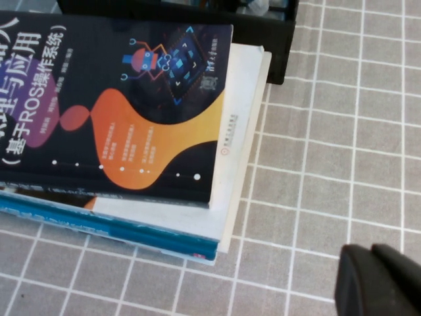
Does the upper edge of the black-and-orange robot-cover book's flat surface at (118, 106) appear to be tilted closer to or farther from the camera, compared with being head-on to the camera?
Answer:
farther
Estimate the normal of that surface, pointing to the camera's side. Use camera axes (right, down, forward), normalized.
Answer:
x=-0.04, y=-0.44, z=-0.90
